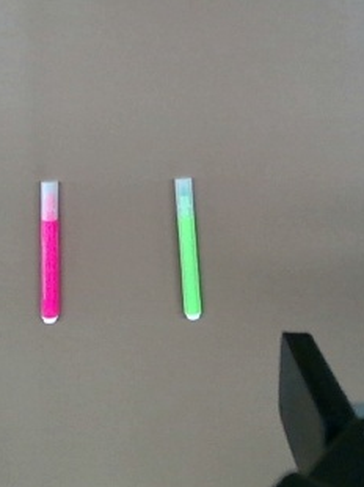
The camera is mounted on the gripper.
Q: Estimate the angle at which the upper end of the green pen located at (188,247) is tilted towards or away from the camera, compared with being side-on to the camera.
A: 12° towards.
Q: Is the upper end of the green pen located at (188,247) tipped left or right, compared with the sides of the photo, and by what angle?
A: 4° left.
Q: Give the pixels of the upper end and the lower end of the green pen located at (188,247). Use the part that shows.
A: (183,177) and (193,319)
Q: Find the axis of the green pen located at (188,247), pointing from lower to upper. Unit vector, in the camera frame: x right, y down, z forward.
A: x=-0.06, y=-0.98, z=-0.20
